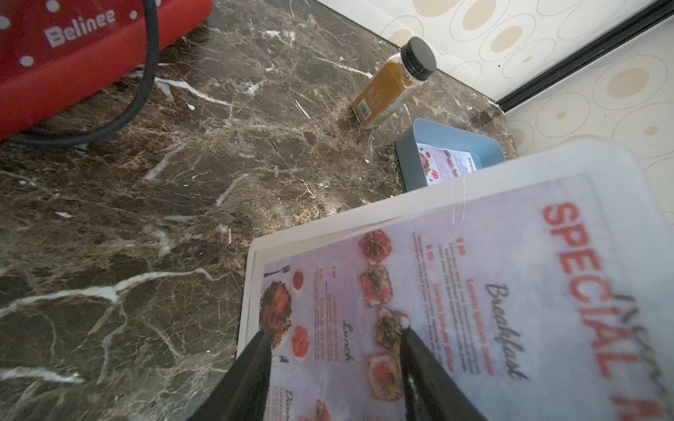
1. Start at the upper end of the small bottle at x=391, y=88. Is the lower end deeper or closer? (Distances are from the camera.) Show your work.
Ends: lower x=358, y=122; upper x=430, y=48
Axis, upper to lower (right, down, forward): x=-0.54, y=0.32, z=0.78
Result: Deeper
